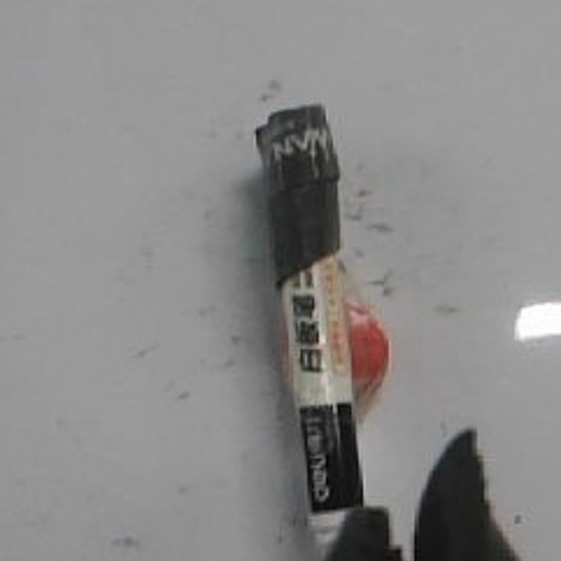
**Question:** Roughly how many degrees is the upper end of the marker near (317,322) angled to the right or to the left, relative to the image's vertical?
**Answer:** 6 deg to the left

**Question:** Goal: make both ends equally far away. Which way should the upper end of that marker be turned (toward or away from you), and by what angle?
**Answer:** Turn it 5 deg toward me

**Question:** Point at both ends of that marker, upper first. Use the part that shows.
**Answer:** (294,107) and (338,537)

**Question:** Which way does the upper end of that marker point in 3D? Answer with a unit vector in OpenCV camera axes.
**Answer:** [-0.10, -0.99, 0.13]

